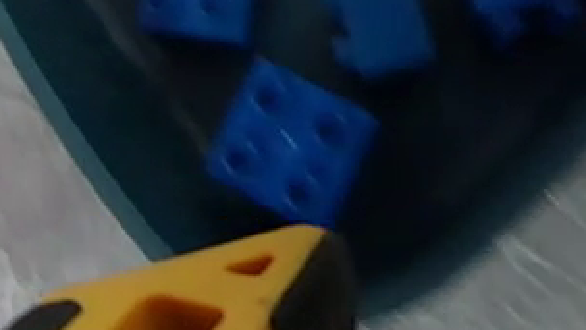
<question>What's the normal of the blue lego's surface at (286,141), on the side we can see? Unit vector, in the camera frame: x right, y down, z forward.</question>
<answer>[-0.17, -0.09, -0.98]</answer>
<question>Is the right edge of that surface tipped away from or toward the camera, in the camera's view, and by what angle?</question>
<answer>toward the camera by 10 degrees</answer>
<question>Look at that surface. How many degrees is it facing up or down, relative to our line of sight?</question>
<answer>up by 7 degrees</answer>
